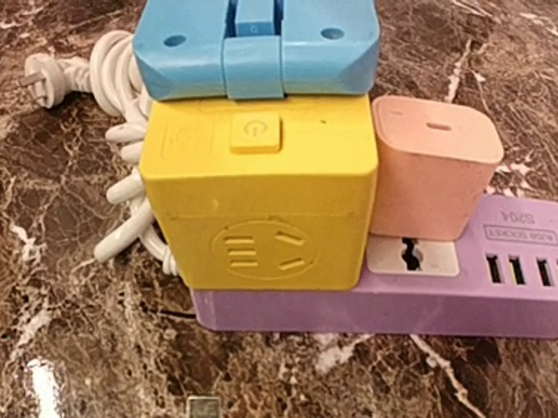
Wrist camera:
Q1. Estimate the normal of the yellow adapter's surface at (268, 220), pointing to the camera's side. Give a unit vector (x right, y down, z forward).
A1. x=-0.01, y=0.78, z=-0.63

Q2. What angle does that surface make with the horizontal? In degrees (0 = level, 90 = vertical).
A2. 89 degrees

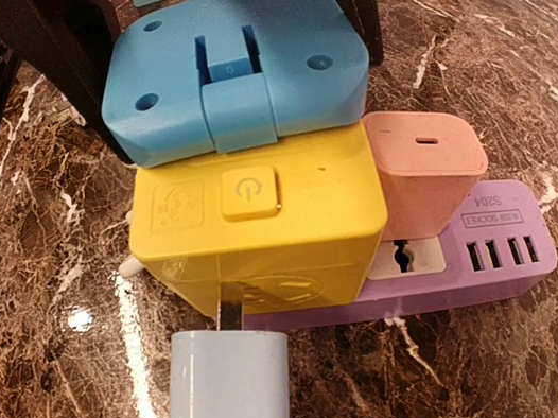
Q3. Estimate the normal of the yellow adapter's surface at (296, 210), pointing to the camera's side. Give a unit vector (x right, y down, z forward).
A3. x=-0.09, y=-0.42, z=-0.90

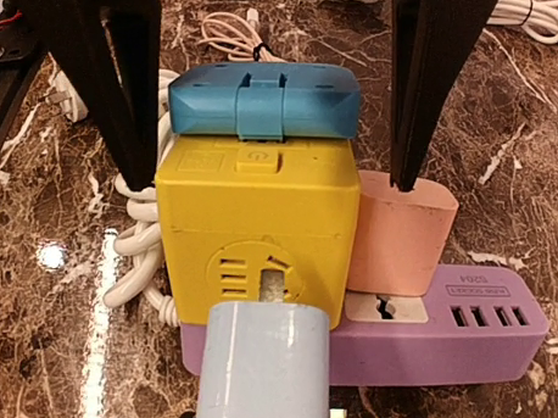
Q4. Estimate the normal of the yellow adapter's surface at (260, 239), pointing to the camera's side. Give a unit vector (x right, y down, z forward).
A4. x=-0.02, y=0.48, z=-0.88

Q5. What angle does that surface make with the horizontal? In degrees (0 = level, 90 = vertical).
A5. 59 degrees

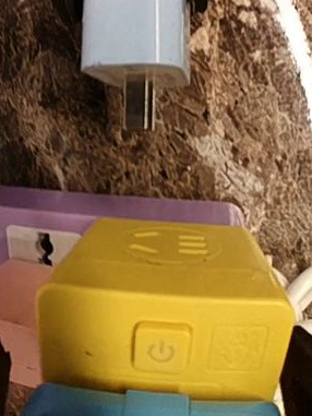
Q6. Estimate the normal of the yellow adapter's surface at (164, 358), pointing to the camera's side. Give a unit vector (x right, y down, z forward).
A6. x=-0.06, y=0.17, z=-0.98

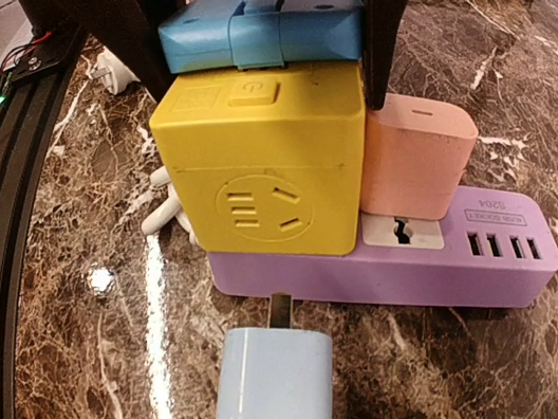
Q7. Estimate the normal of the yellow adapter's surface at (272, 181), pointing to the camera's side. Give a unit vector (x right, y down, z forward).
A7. x=-0.06, y=0.72, z=-0.69

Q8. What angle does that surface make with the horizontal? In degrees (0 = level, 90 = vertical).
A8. 77 degrees

